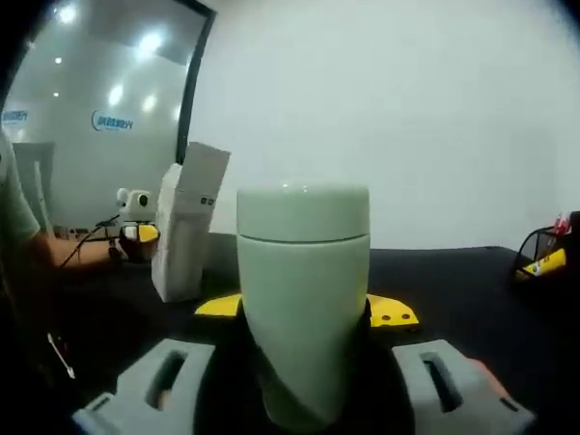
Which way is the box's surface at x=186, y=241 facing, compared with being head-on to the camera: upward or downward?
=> down
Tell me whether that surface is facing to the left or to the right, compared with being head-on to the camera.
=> right
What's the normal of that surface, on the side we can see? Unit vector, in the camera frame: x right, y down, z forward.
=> x=0.60, y=0.34, z=-0.73
